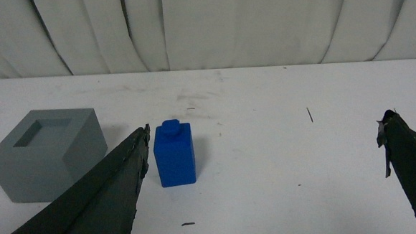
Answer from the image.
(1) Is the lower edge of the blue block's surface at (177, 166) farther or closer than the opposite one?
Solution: Farther
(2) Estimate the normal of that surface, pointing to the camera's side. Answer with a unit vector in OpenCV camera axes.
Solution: x=0.11, y=0.68, z=-0.72
